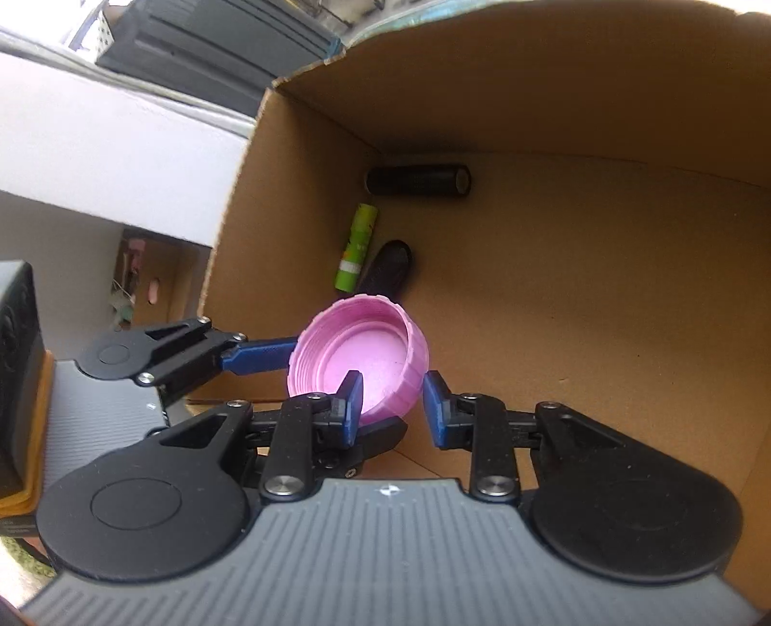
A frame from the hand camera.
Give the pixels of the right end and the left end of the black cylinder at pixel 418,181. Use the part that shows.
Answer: 471,183 and 365,181
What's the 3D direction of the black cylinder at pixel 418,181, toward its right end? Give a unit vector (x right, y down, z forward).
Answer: (0.74, 0.24, -0.63)
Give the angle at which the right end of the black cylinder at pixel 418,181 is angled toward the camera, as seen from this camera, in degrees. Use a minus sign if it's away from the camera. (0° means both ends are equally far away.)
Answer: 38
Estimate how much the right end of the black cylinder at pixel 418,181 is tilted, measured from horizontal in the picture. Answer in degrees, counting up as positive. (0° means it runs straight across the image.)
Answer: -1
